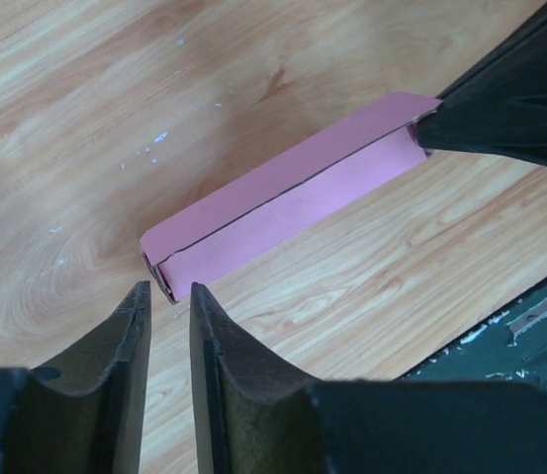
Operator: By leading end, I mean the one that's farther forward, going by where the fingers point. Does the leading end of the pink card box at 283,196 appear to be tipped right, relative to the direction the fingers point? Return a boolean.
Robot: True
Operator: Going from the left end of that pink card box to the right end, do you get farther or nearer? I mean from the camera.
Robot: Farther
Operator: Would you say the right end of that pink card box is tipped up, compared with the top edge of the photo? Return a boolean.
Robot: True
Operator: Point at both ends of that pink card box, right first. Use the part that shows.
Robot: 442,103 and 151,273
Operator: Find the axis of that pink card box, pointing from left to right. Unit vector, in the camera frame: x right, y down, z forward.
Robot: x=0.84, y=-0.50, z=0.19
